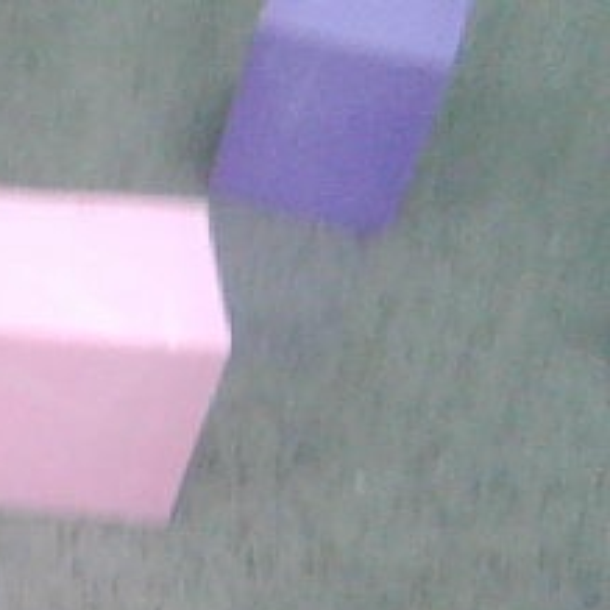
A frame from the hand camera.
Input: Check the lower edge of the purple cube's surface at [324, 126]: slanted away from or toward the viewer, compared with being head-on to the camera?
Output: Away.
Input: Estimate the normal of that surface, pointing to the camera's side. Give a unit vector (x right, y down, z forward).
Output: x=-0.19, y=0.54, z=-0.82
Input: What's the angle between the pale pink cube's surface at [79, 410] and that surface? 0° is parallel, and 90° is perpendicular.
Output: 20°.
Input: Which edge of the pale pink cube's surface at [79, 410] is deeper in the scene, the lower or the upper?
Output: Lower.
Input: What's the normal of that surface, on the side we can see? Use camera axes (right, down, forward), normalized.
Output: x=0.15, y=0.59, z=-0.79
